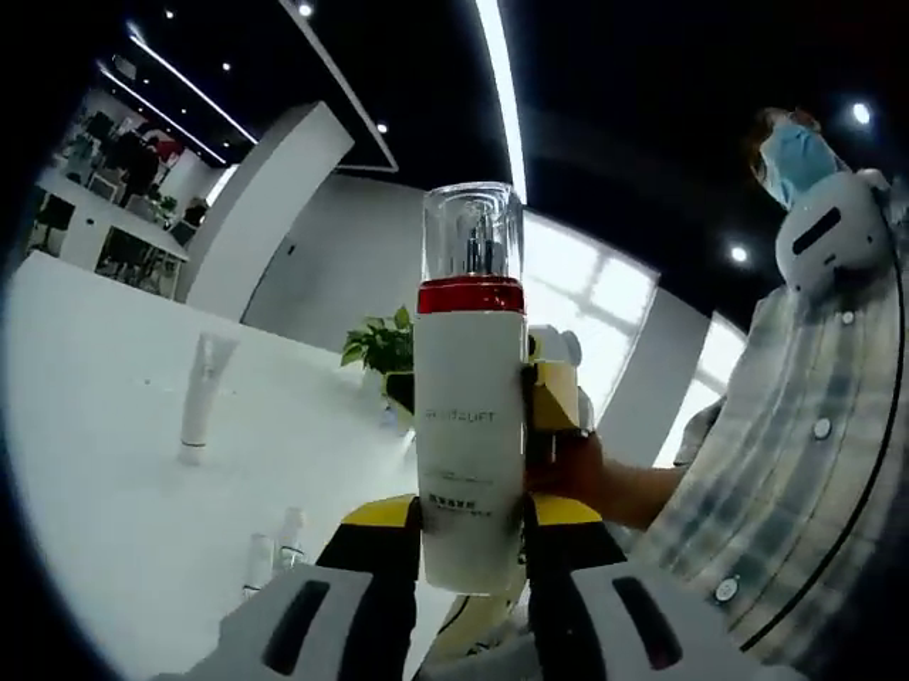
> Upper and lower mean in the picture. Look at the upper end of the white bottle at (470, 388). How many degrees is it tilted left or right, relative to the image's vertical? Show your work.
Ends: upper (469, 183); lower (470, 592)
Result: 0 degrees
